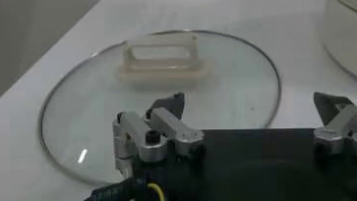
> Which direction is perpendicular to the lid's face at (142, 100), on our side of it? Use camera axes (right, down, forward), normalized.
[-0.13, -0.77, -0.62]
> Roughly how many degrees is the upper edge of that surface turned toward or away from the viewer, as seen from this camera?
Away from the viewer by 52 degrees.
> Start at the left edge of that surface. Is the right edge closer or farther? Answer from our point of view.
Closer.
